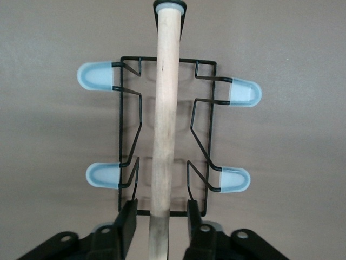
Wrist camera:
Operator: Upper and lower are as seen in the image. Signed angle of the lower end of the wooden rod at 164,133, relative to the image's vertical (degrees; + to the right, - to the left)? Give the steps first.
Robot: Ends: lower 156,259; upper 172,7
Result: -4
